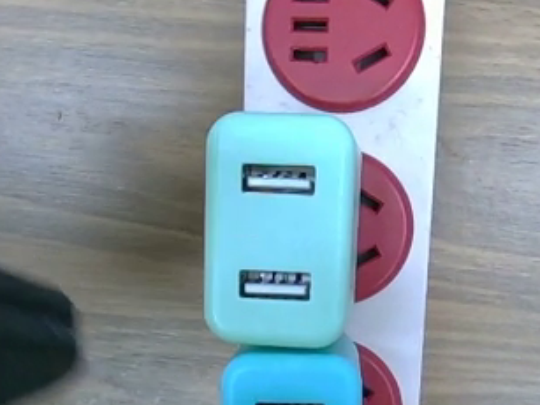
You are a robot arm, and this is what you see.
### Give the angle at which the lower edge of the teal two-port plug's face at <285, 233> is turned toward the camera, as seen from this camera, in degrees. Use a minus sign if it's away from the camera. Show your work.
Normal (right, down, forward): [-0.15, -0.05, -0.99]
Result: 1

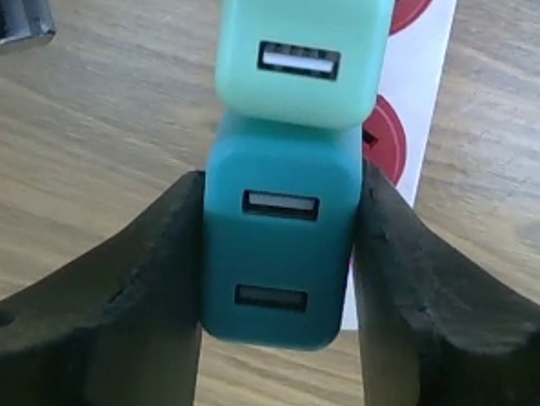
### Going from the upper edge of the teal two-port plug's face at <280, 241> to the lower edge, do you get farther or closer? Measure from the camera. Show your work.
Normal (right, down, forward): [-0.12, 0.42, -0.90]
Result: Farther.

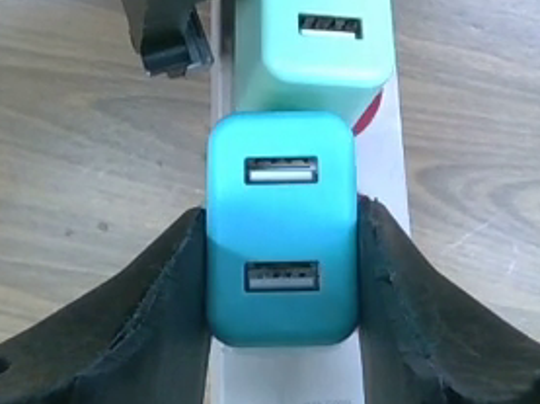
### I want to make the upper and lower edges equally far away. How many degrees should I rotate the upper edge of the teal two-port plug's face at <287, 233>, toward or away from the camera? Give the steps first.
Normal (right, down, forward): [-0.07, 0.08, -0.99]
Result: Turn it 7° away from the camera.

